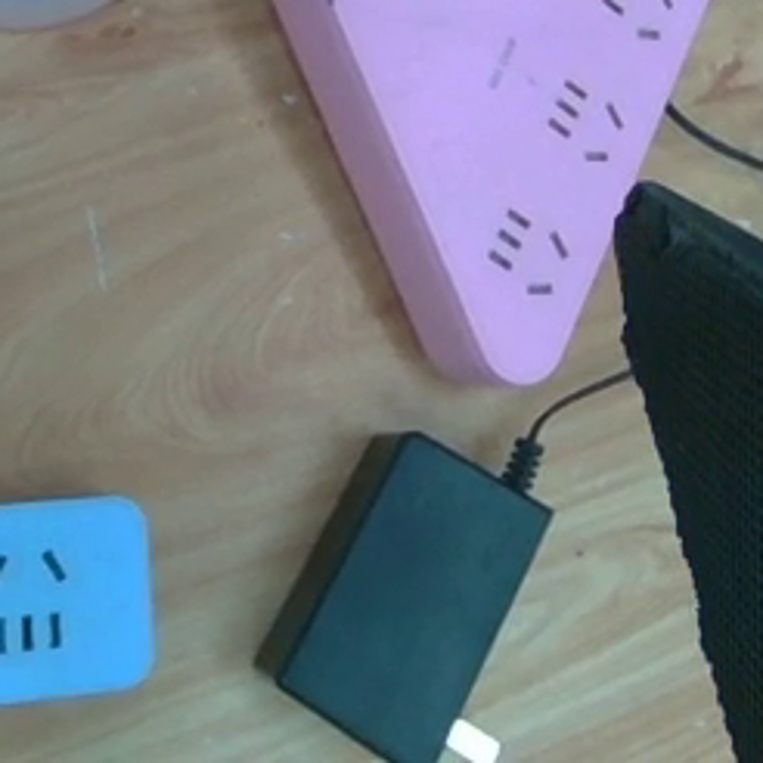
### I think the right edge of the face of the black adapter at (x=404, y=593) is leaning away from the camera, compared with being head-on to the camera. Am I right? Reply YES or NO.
YES

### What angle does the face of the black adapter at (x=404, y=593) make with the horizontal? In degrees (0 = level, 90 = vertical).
3 degrees.

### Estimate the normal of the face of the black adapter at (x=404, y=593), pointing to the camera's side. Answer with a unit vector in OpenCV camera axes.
[0.29, -0.07, -0.96]

